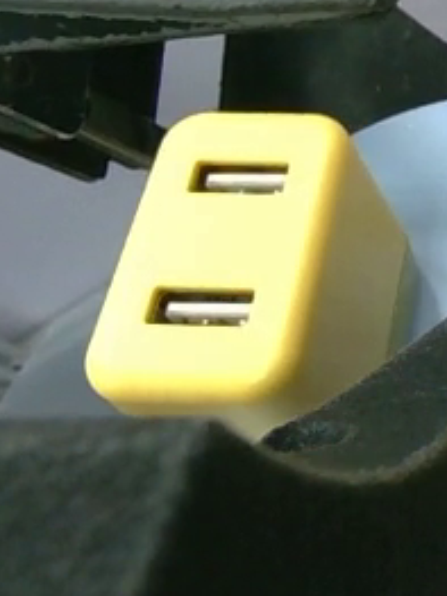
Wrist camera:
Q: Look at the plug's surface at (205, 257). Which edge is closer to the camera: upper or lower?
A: lower
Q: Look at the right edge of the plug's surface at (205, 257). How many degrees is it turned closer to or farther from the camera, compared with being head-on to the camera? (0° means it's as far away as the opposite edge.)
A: closer by 22°
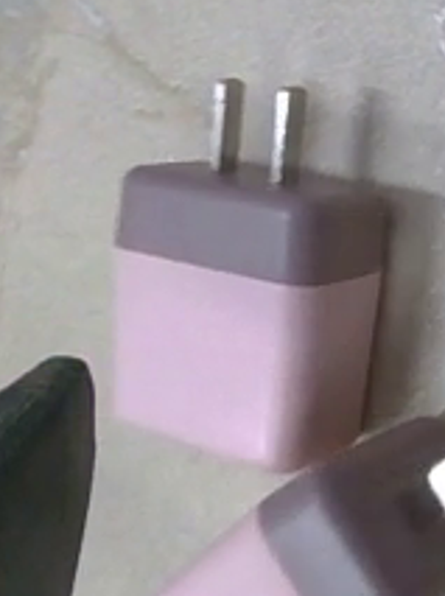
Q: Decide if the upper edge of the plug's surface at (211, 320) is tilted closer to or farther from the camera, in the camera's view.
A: closer
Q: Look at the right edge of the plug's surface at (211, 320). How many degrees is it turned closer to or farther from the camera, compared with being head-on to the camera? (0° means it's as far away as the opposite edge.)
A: closer by 37°
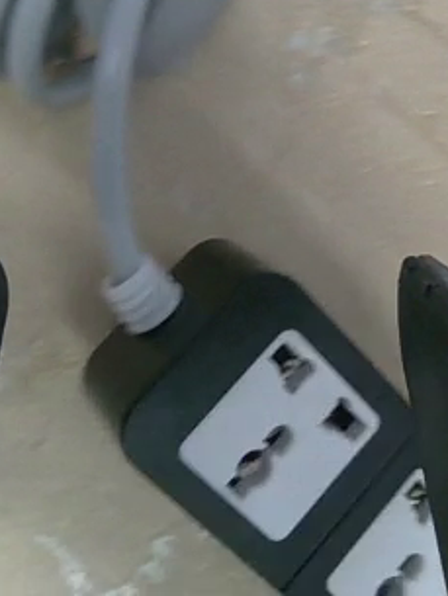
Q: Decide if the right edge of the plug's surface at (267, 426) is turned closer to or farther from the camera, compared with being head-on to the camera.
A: farther
